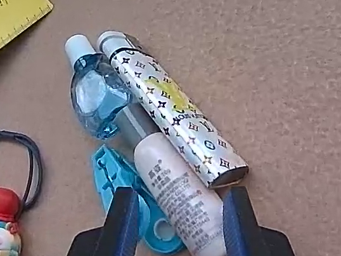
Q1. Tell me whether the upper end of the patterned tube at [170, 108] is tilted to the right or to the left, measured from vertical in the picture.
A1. Left

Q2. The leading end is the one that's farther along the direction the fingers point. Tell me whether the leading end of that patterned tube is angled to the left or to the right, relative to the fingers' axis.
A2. Left

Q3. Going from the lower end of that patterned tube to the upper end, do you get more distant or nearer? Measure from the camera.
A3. More distant

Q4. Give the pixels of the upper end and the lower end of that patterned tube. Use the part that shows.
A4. [107, 30] and [234, 184]

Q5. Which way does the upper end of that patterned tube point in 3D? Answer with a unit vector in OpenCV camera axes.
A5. x=-0.56, y=-0.71, z=0.43

